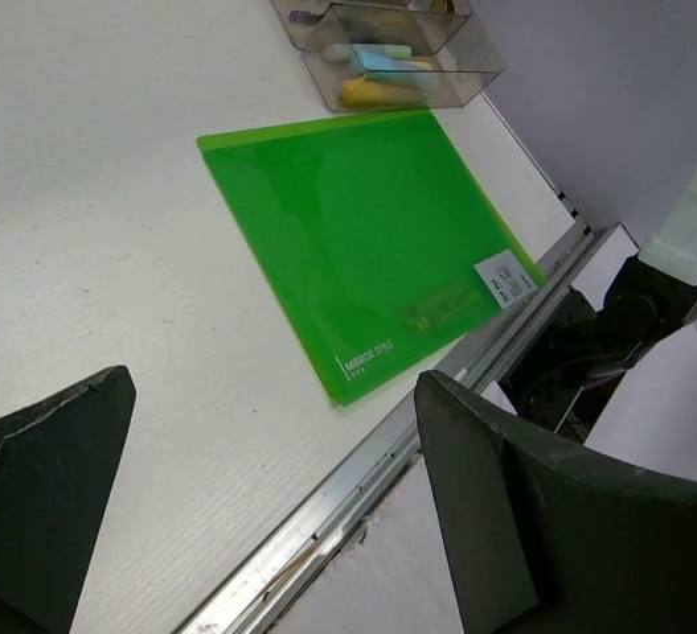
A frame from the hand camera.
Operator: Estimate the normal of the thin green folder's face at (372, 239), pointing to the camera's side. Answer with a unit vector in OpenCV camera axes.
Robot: [0.53, -0.38, -0.76]
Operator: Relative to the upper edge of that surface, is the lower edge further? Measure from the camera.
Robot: No.
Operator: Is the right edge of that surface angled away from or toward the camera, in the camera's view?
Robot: Away.
